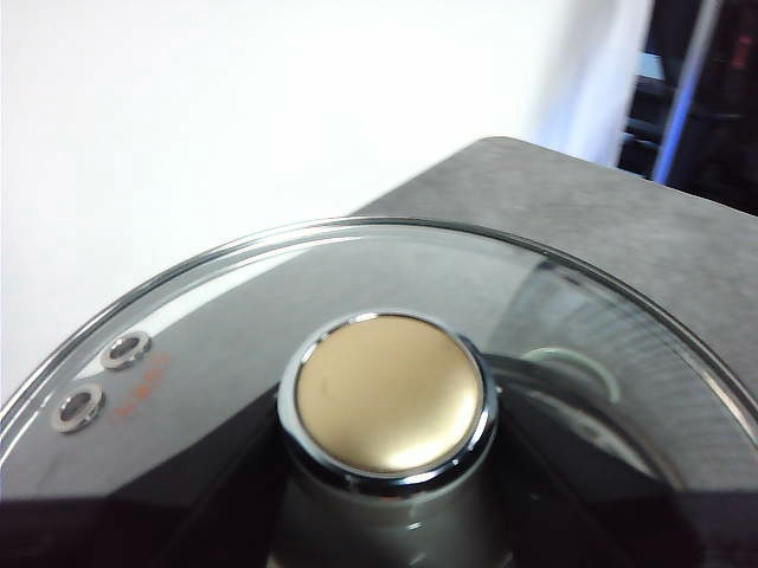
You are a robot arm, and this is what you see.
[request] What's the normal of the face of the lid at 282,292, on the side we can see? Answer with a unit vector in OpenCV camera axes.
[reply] x=-0.03, y=-0.68, z=-0.73
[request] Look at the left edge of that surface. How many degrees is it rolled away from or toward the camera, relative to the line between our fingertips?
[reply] Away from the camera by 1°
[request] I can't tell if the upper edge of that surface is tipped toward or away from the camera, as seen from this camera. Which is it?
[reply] Away from the camera
